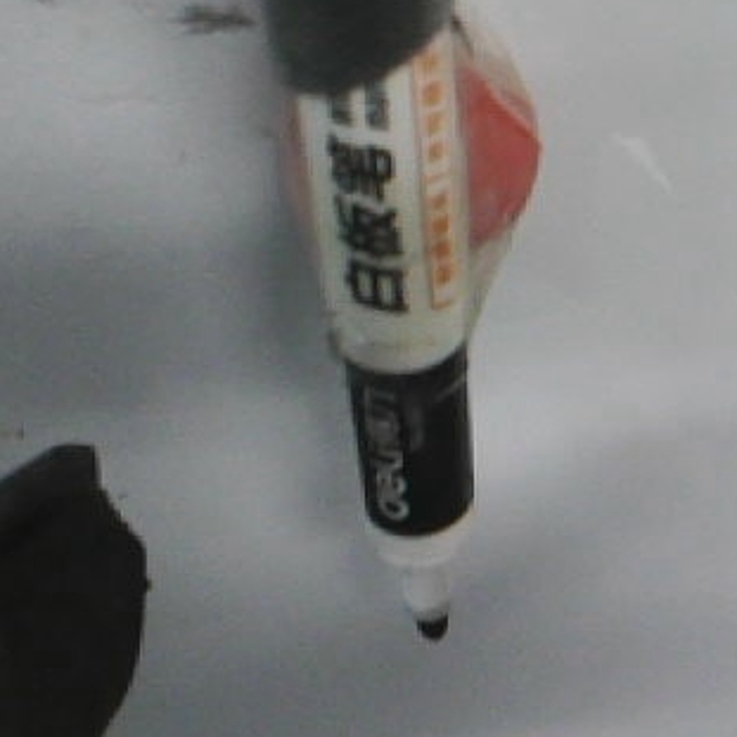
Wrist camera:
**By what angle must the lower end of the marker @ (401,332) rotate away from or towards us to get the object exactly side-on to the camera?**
Turn it towards us by 42 degrees

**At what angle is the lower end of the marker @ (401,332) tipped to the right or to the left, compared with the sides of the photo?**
Right by 5 degrees

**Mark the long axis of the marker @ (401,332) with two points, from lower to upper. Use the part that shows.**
(428,639) and (374,33)

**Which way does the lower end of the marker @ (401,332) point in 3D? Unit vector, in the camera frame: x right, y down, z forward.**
(0.09, 0.76, 0.64)

